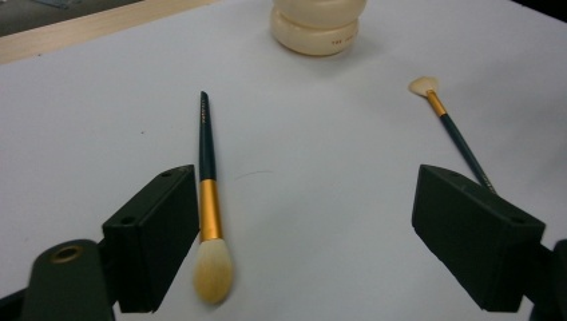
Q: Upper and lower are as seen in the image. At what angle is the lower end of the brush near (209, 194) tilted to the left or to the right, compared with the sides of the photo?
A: 4° to the right
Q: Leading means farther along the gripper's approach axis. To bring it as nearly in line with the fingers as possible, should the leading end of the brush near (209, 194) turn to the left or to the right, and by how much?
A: turn it 15° to the right
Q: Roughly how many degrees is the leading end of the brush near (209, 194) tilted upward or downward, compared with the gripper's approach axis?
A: 32° upward
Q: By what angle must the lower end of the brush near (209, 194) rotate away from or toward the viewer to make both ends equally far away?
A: turn it 39° away from the viewer
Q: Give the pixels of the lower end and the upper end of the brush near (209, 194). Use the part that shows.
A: (216, 303) and (203, 92)
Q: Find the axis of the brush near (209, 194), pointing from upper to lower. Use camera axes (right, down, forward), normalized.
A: [0.21, 0.76, -0.62]
